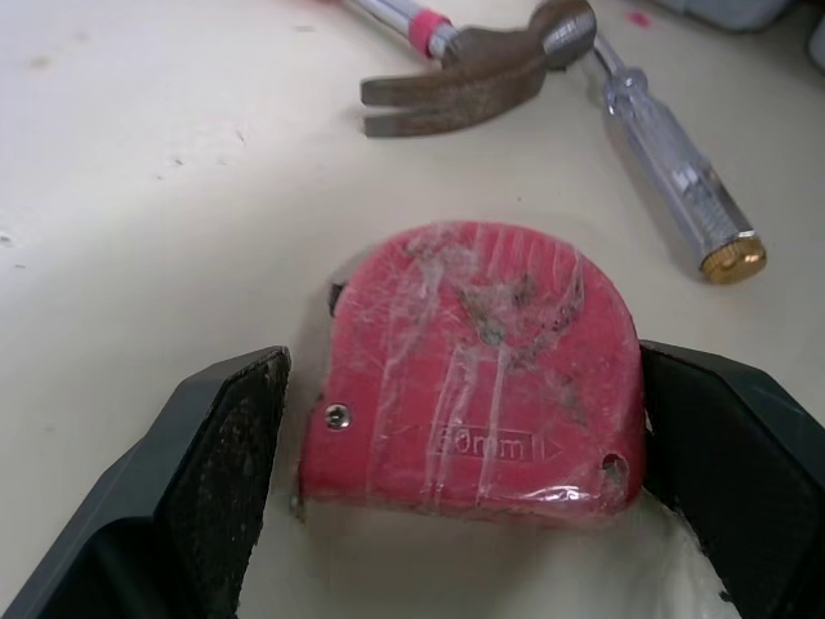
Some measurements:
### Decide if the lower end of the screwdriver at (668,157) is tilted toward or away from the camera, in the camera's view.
Toward

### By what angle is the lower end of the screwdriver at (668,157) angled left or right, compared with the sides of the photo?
33° right

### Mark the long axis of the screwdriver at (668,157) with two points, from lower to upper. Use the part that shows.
(747,276) and (590,39)

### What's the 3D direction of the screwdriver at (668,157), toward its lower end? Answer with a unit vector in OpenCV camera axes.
x=0.17, y=0.83, z=-0.53

